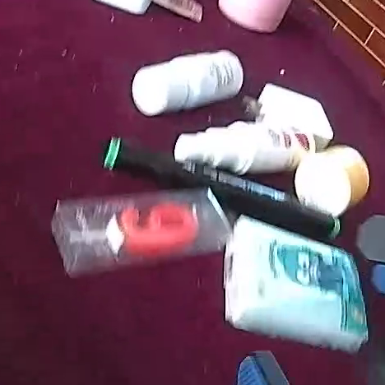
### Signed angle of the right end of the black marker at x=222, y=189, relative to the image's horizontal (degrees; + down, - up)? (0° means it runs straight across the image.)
20

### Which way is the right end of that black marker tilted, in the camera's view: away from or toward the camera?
away from the camera

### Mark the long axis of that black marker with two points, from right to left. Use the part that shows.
x=337, y=232 and x=106, y=148

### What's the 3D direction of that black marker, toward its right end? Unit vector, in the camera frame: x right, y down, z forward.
(0.92, 0.32, 0.21)

